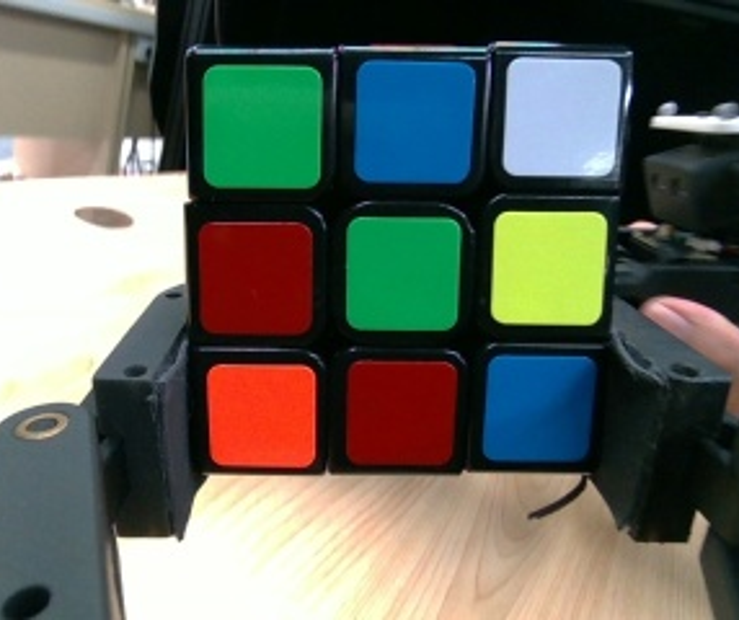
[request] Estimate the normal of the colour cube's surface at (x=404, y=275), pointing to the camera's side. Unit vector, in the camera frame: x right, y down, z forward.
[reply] (0.05, 0.17, -0.98)
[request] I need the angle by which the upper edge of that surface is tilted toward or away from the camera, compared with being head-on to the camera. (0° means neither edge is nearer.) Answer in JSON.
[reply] {"direction": "toward", "degrees": 6}
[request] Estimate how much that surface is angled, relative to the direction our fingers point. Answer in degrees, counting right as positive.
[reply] -2
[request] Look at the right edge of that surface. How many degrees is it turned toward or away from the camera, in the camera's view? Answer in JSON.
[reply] {"direction": "away", "degrees": 7}
